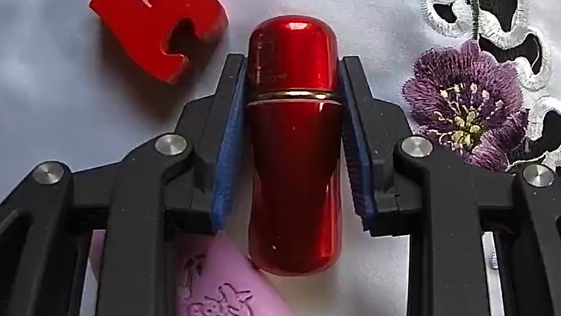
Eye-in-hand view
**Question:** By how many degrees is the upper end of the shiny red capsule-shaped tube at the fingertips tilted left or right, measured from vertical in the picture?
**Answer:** left by 1°

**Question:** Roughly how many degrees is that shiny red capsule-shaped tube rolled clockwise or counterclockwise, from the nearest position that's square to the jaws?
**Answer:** counterclockwise by 1°

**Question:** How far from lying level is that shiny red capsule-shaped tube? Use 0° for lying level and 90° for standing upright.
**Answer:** 2°

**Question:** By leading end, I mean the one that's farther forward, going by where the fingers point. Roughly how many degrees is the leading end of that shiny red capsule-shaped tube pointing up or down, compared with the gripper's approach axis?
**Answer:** up by 50°

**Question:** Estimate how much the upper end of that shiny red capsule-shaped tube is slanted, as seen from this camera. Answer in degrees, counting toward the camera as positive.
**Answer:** 1

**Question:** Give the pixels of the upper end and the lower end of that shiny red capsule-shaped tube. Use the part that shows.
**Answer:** column 293, row 15 and column 298, row 276

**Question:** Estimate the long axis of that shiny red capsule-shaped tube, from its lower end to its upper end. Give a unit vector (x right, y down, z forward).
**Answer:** (-0.01, -1.00, -0.05)

